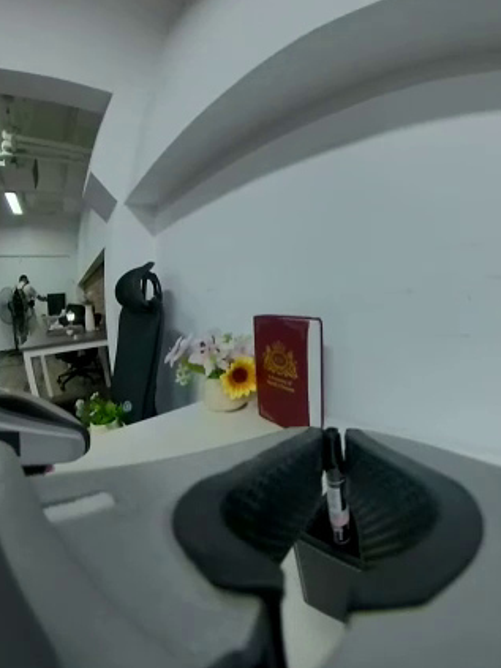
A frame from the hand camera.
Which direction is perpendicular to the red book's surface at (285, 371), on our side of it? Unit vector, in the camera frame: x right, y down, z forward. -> x=-0.82, y=0.10, z=-0.56
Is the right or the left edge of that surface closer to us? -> right
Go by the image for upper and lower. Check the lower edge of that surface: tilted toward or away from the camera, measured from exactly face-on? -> away
